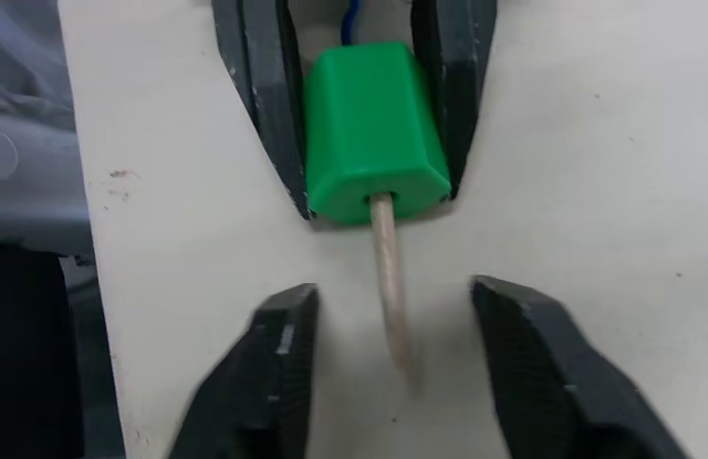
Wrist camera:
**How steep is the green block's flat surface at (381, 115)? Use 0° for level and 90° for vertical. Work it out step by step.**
Normal (right, down, forward): (0.02, -0.32, -0.95)
Up: (-0.04, -0.33, -0.94)
Result: 3°

